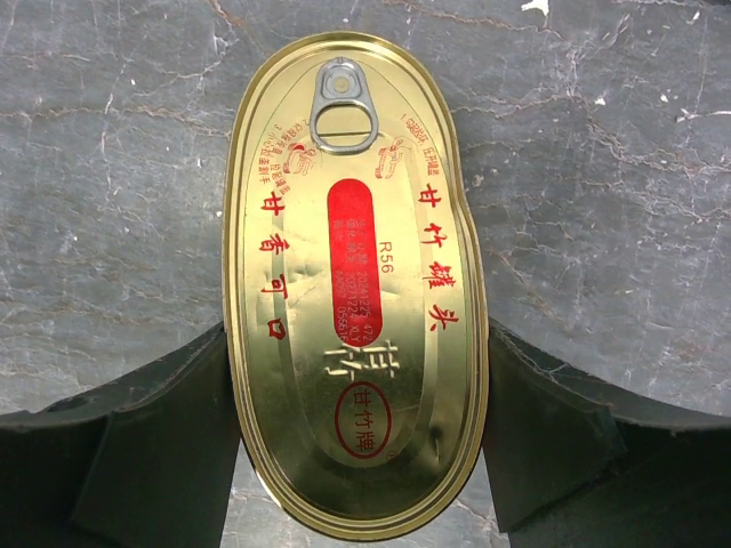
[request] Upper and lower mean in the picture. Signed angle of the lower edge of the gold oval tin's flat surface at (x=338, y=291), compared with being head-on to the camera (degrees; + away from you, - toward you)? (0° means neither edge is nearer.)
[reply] -13
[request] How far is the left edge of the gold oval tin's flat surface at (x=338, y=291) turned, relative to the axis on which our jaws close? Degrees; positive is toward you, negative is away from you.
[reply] 0
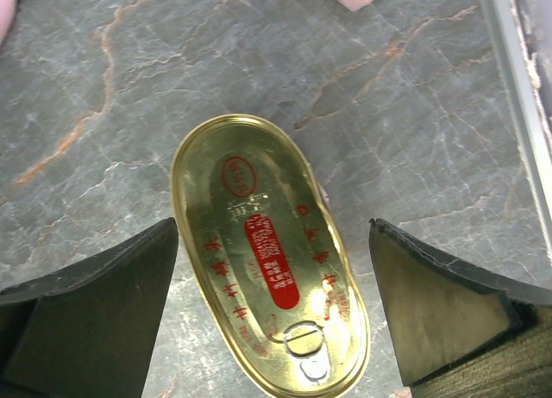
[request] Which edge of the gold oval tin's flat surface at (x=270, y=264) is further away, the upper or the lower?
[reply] lower
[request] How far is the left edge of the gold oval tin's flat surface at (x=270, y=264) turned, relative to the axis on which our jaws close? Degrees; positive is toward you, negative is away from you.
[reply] -3
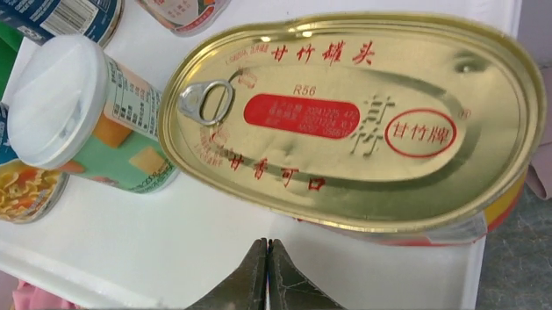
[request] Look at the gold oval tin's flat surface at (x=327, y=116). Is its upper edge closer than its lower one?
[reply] no
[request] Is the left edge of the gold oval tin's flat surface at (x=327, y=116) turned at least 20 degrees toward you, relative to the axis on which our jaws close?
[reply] no
